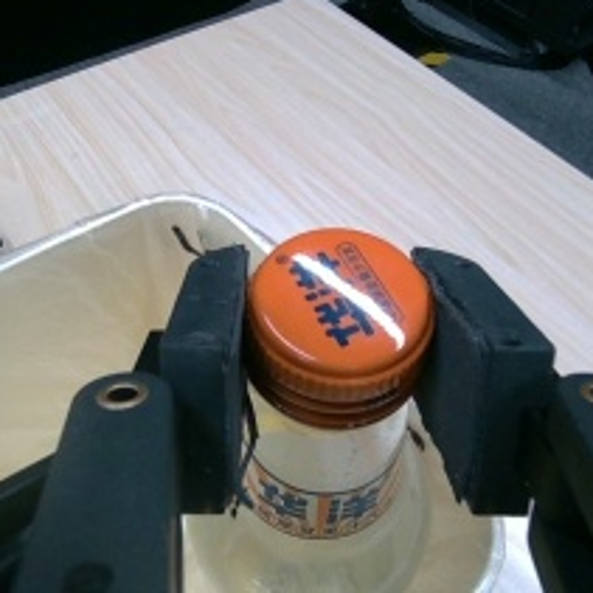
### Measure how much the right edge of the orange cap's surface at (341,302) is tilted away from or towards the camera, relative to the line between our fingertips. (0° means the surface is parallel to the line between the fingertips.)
Away from the camera by 1 deg.

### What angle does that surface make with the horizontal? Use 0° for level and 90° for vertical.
5 deg.

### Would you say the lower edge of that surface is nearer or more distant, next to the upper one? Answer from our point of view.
Nearer.

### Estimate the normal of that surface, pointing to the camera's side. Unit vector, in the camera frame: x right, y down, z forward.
(0.05, -0.63, -0.77)

